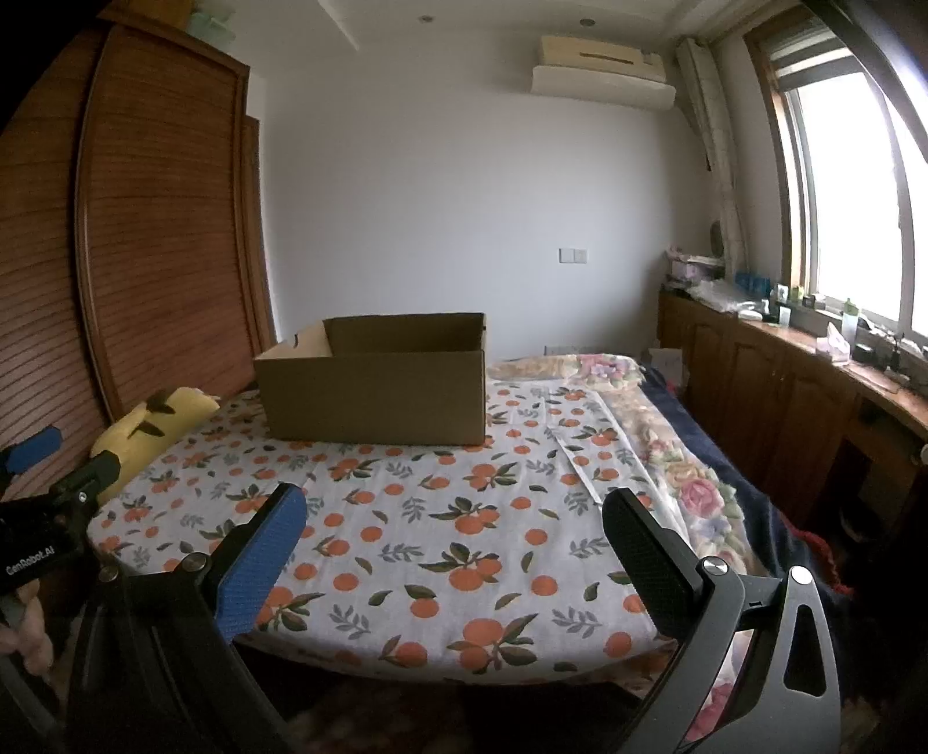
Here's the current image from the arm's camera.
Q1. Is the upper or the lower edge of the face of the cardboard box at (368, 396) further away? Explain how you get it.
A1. Normal (right, down, forward): (-0.05, 0.40, -0.92)
Result: The lower edge.

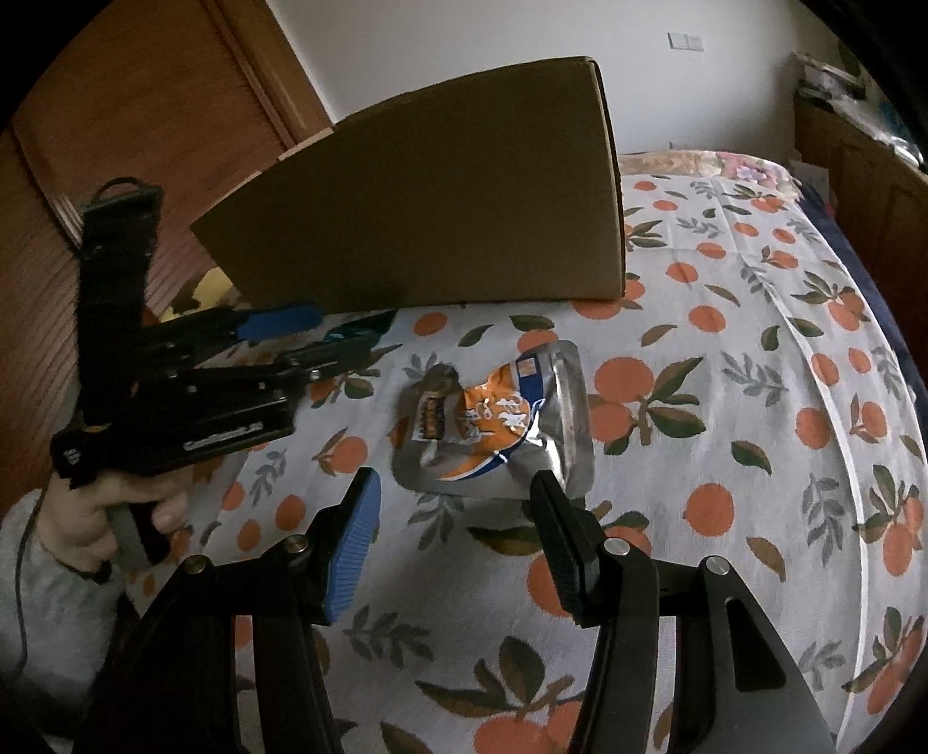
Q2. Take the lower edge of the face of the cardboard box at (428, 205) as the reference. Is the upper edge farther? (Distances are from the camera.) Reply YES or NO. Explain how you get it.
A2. Normal (right, down, forward): (-0.27, 0.81, -0.53)
Result: NO

